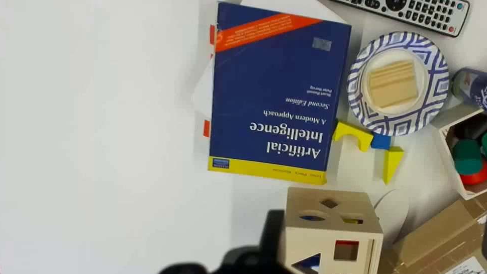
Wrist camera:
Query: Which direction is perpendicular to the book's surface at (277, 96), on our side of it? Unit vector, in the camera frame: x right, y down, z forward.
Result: x=-0.09, y=0.28, z=-0.96
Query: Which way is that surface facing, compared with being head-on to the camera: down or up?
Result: down
